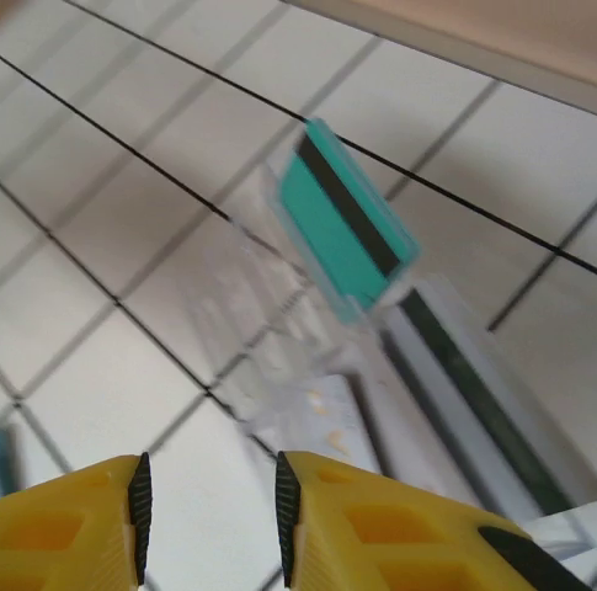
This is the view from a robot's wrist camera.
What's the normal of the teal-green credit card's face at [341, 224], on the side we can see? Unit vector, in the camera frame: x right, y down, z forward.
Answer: (-0.75, 0.11, -0.65)
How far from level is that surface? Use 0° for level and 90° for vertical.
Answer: 51°
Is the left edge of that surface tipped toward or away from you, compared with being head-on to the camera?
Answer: Away
